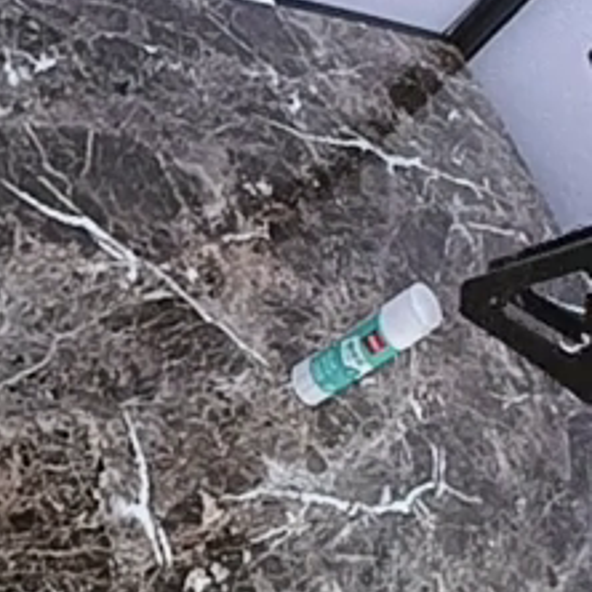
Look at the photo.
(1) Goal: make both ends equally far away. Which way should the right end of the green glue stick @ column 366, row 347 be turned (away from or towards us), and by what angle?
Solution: Turn it 31 degrees away from us
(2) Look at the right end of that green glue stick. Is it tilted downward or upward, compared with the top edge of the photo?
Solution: Upward
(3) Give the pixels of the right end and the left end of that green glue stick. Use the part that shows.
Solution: column 436, row 298 and column 296, row 394
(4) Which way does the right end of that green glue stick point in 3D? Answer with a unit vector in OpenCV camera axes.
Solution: x=0.68, y=-0.49, z=-0.54
